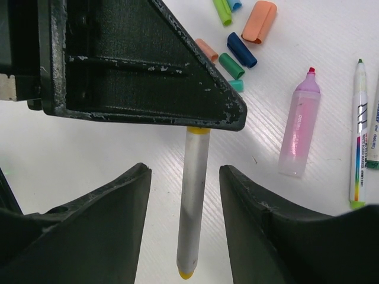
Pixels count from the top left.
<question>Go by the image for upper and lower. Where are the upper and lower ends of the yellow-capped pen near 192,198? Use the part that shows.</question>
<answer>198,127 and 186,279</answer>
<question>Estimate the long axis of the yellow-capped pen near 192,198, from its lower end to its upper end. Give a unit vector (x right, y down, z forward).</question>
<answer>x=0.07, y=-0.96, z=-0.29</answer>
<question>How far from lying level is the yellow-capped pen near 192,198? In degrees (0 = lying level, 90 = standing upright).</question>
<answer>19°.</answer>
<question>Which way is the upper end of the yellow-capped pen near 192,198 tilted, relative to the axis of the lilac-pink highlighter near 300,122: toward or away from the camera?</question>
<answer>Toward.</answer>
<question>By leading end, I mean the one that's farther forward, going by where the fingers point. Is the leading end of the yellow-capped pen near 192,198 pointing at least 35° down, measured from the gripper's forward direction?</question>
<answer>No.</answer>
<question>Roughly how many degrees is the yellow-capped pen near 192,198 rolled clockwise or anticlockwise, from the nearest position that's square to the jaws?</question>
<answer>Clockwise by 4°.</answer>
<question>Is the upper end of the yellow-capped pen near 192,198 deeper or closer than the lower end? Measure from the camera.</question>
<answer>Closer.</answer>
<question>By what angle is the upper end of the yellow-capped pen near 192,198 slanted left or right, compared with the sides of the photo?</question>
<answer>Right by 5°.</answer>
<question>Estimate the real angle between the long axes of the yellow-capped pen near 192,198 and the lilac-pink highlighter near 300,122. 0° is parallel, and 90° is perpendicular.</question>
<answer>21°.</answer>
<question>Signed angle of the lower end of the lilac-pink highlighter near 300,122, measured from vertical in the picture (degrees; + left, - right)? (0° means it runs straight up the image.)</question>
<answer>12</answer>
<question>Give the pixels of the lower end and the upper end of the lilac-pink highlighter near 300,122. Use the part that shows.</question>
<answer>289,174 and 312,67</answer>
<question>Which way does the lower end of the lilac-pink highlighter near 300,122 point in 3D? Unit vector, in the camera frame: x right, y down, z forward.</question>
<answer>x=-0.23, y=0.97, z=-0.03</answer>
